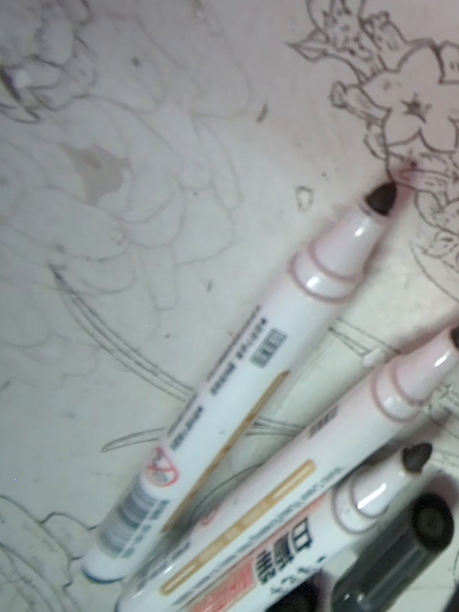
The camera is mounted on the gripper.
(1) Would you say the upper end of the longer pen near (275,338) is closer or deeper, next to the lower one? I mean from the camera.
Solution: closer
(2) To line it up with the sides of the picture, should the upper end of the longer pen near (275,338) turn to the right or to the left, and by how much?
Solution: turn it left by 38°
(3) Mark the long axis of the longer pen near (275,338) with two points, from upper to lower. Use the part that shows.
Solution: (394,185) and (89,579)
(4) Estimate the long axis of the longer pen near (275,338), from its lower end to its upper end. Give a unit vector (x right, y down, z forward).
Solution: x=0.38, y=-0.65, z=-0.66
